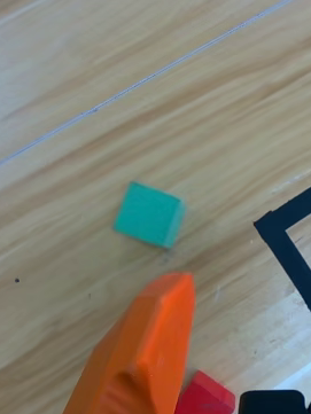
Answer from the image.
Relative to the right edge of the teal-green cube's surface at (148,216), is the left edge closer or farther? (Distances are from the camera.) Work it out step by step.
Normal (right, down, forward): (-0.16, -0.15, -0.98)
Result: Farther.
